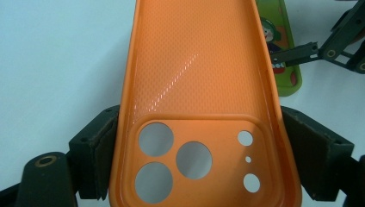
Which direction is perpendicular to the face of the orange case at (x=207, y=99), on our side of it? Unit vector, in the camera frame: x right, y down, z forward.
x=0.06, y=-0.36, z=-0.93
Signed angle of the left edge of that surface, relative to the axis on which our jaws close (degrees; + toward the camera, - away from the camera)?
3
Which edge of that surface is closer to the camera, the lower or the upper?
the lower edge
